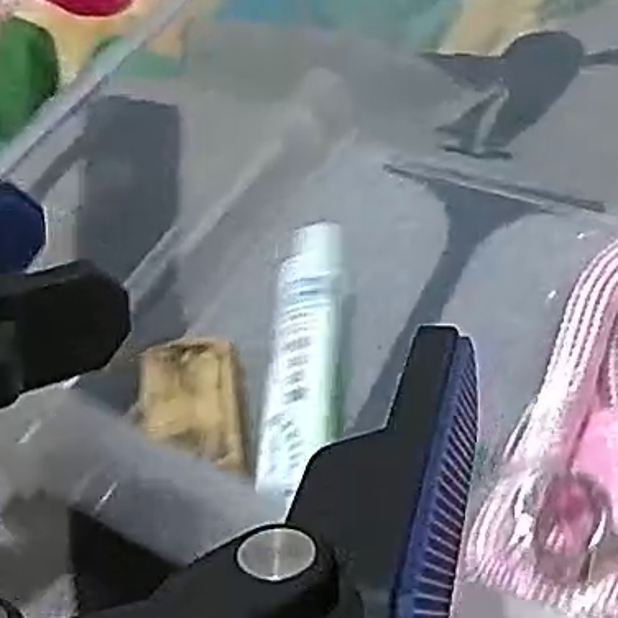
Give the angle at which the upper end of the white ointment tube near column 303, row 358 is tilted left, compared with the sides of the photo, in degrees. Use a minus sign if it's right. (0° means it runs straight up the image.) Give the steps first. Ends: upper column 319, row 220; lower column 290, row 496
Result: -6
